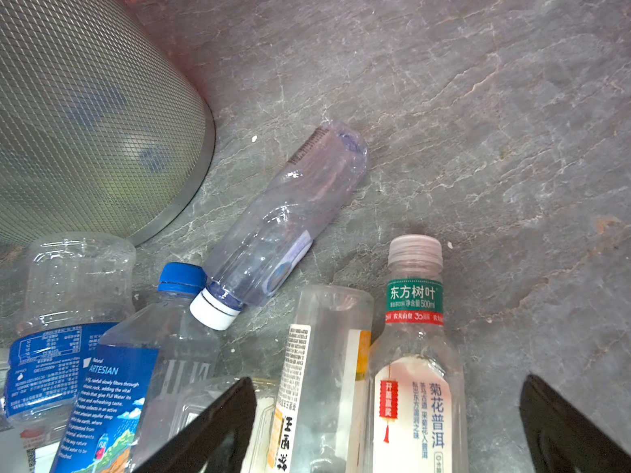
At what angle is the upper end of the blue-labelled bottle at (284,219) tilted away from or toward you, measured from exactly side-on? away from me by 1 degree
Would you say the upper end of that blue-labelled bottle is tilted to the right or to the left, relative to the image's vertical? to the right
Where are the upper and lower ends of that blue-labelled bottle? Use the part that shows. (355,130) and (203,322)
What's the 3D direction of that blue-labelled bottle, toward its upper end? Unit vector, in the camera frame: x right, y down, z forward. [0.62, -0.79, 0.04]
